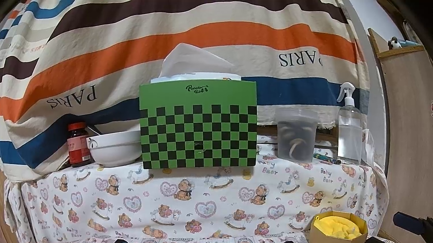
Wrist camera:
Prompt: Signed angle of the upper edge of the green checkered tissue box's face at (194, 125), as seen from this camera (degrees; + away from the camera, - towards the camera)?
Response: 0

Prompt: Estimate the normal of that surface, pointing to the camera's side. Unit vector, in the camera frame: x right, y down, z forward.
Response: x=0.10, y=-0.03, z=-0.99

